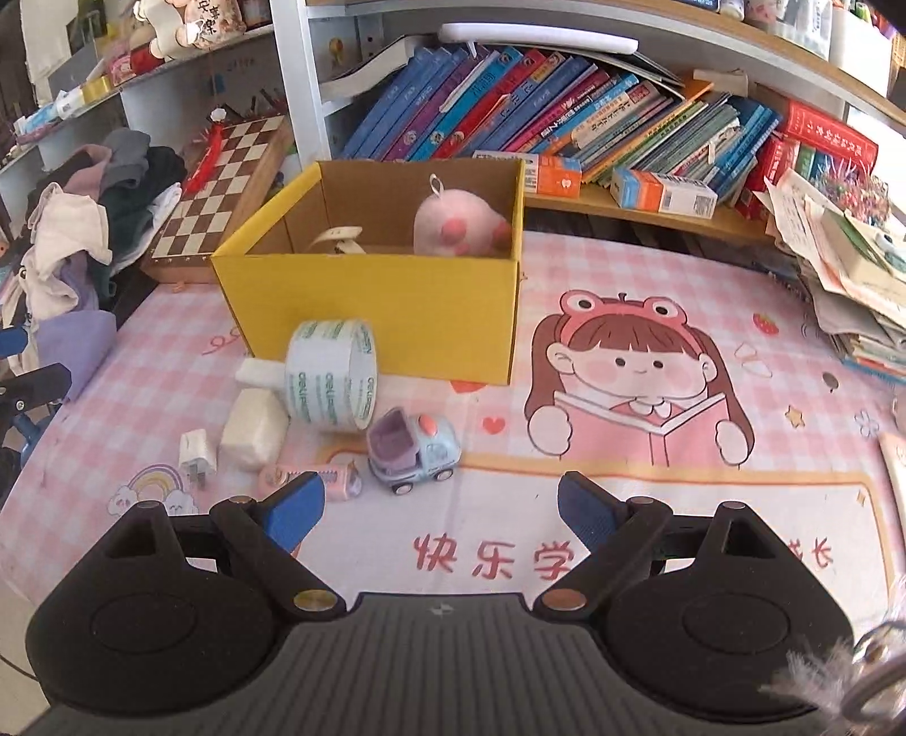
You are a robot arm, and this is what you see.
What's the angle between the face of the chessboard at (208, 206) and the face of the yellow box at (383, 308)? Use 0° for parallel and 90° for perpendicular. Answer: 66 degrees
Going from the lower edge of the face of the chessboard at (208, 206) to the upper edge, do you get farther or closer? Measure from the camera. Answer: farther
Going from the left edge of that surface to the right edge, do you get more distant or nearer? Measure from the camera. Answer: nearer
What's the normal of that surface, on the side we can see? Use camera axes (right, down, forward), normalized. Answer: (-0.10, -0.31, -0.94)
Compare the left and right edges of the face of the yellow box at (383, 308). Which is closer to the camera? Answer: right
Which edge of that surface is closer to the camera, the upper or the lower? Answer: upper
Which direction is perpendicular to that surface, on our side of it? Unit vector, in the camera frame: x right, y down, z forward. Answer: (-0.16, 0.73, -0.66)
